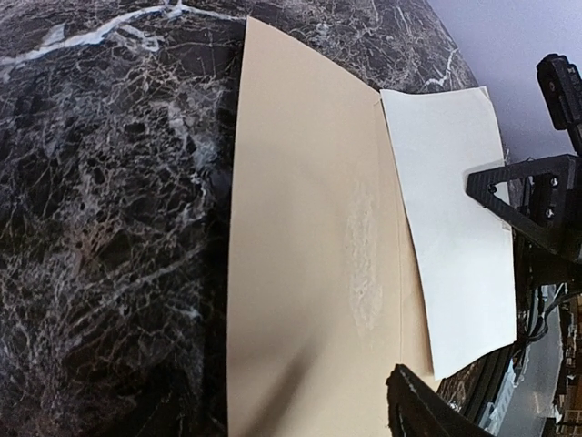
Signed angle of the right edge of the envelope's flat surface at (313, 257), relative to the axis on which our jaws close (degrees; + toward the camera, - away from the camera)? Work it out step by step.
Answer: Normal (right, down, forward): [0.58, -0.18, -0.79]
Line between the fingertips: [1.00, -0.02, 0.01]
Result: -35
